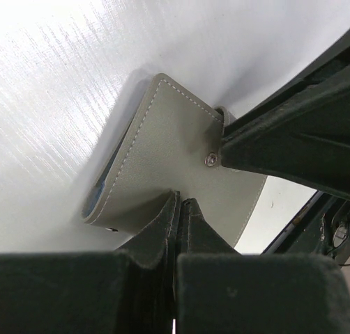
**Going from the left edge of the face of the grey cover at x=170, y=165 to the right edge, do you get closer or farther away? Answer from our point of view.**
Farther away.

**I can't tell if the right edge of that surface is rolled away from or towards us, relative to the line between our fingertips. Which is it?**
Away.

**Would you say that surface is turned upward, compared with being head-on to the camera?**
No.

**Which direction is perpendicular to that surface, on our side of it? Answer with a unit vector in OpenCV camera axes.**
x=0.51, y=0.24, z=-0.83

